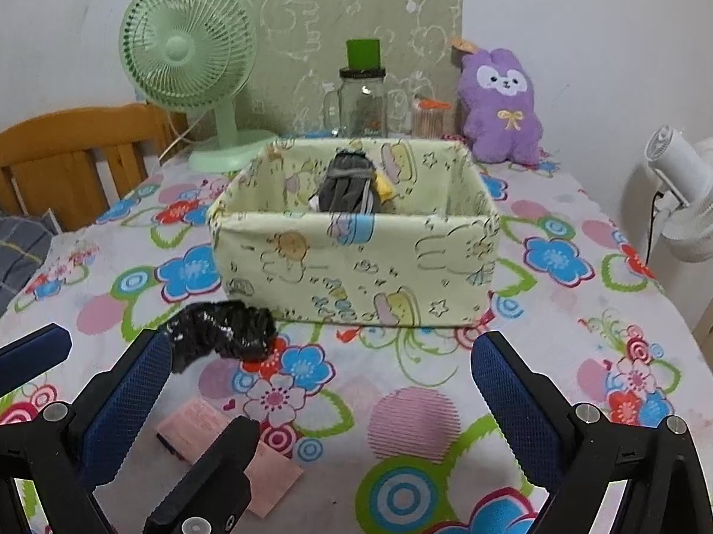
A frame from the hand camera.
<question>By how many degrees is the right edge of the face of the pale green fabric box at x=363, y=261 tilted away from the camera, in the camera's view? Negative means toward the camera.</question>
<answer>-3</answer>
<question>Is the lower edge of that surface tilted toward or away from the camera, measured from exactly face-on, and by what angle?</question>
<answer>Away from the camera by 39°.</answer>
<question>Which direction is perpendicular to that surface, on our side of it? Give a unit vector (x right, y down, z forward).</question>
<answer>(-0.06, 0.64, -0.77)</answer>
